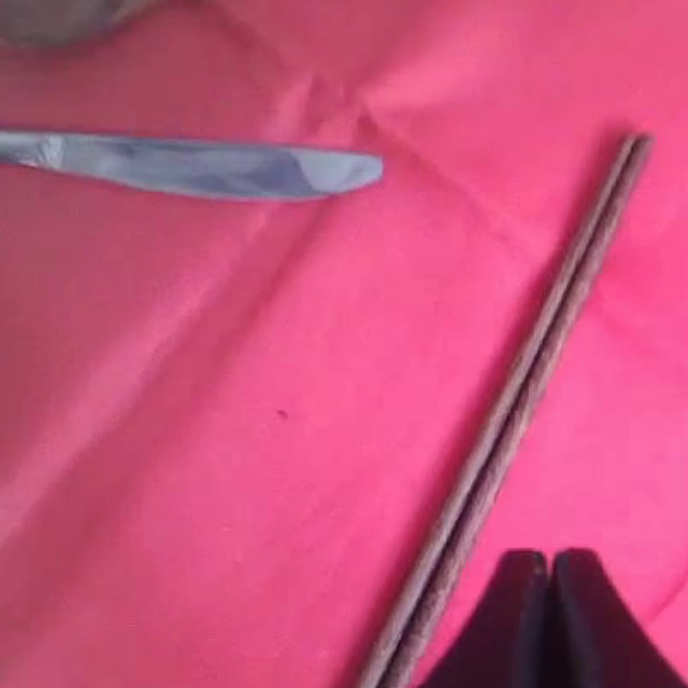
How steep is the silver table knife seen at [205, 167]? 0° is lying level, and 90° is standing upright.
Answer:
1 degree
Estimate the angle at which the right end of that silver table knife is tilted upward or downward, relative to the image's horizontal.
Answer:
down by 5 degrees
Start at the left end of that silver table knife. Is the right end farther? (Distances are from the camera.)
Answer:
no
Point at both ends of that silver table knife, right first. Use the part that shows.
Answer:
[382, 183] and [0, 150]
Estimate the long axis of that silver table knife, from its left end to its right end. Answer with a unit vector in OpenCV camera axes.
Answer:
[0.92, 0.10, -0.37]
